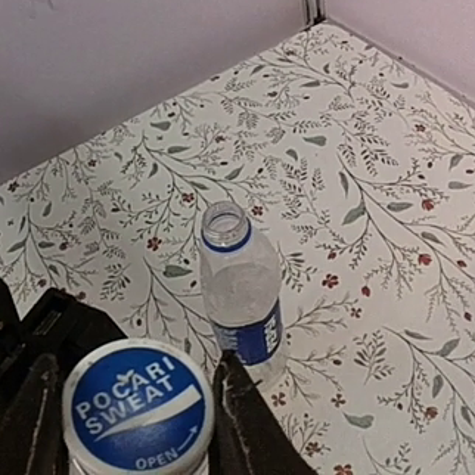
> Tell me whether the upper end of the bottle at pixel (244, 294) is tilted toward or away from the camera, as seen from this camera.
toward the camera
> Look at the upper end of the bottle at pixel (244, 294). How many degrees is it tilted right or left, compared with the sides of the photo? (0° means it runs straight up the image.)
left by 13 deg
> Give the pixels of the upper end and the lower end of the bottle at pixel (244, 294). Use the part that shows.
(222, 201) and (266, 386)
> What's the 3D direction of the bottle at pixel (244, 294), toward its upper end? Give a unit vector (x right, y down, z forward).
(-0.16, -0.67, -0.72)
